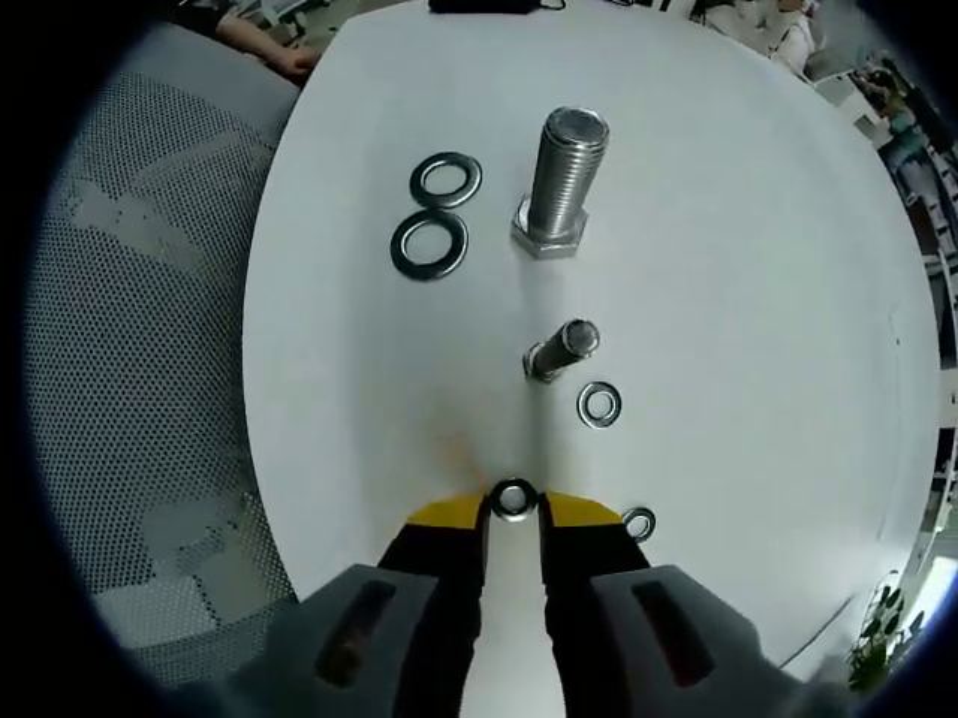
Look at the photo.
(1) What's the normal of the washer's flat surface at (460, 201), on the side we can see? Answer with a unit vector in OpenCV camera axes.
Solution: [-0.06, -0.11, -0.99]
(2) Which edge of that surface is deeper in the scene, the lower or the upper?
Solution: the upper edge
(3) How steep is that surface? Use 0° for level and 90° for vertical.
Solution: 1°
